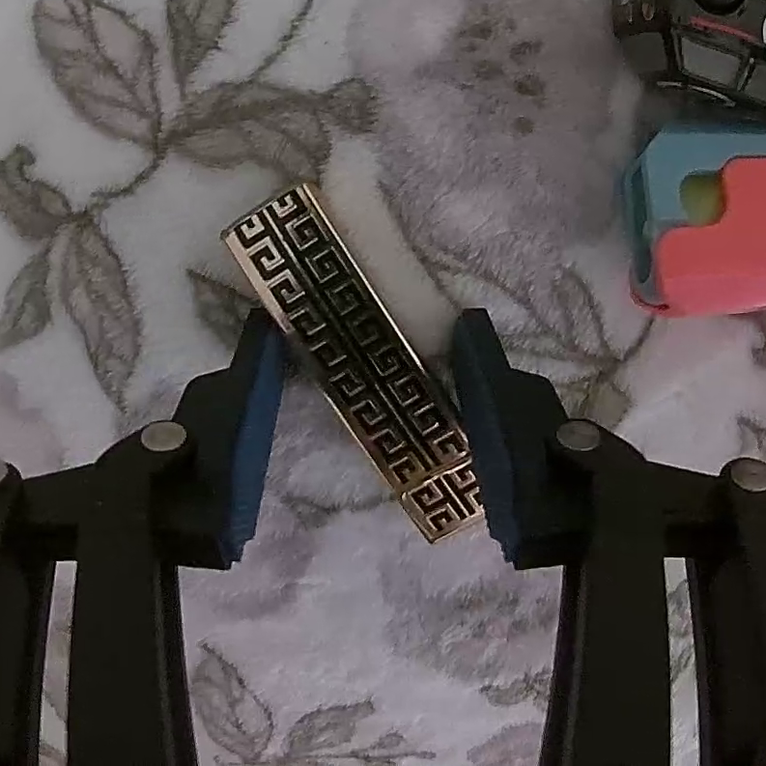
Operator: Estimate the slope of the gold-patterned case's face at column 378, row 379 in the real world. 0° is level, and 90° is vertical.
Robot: 4 degrees
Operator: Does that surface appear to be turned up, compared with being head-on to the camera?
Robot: Nope
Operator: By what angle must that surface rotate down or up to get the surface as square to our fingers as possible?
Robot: Turn it 20 degrees down
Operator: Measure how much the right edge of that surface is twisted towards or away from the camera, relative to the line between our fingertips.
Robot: 2 degrees away
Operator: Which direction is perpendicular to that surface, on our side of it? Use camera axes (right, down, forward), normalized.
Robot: (0.07, 0.26, -0.96)
